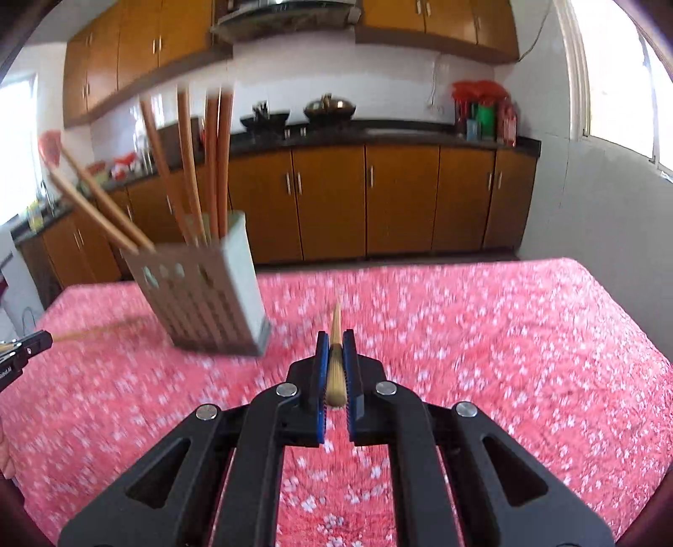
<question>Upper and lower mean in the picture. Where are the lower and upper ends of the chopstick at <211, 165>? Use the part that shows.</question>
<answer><216, 240> and <214, 90></answer>
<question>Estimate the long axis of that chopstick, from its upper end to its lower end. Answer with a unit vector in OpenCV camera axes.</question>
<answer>(-0.31, 0.48, 0.82)</answer>
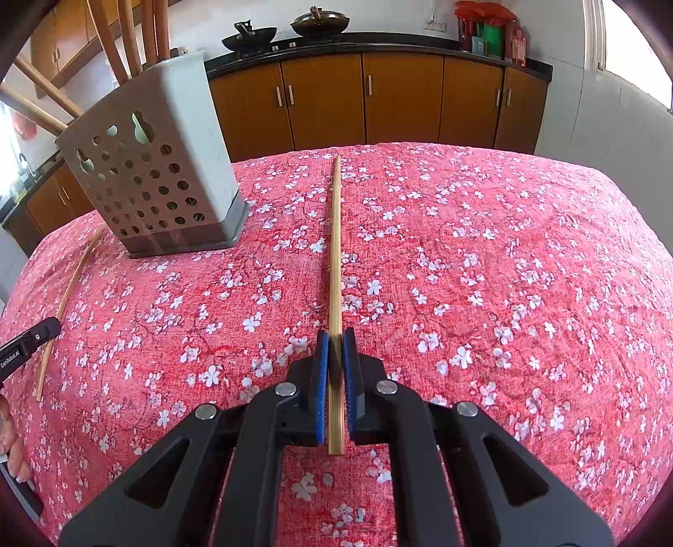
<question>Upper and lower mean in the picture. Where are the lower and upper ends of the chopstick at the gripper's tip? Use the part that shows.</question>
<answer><335, 455> and <336, 154></answer>
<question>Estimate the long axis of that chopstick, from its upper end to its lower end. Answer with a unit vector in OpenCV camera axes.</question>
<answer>(0.00, 0.76, -0.65)</answer>
